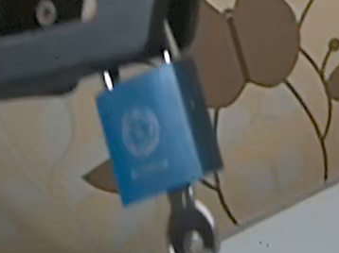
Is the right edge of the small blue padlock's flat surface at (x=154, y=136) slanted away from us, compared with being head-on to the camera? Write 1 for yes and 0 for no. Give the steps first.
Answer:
Normal (right, down, forward): [-0.60, 0.06, -0.80]
Result: 0
